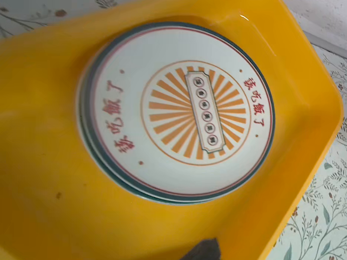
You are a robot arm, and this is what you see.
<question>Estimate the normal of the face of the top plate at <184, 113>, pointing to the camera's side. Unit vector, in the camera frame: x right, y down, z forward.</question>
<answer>x=0.23, y=-0.23, z=-0.95</answer>
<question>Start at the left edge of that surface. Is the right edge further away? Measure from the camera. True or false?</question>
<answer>true</answer>
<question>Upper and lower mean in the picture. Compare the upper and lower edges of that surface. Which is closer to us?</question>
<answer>lower</answer>
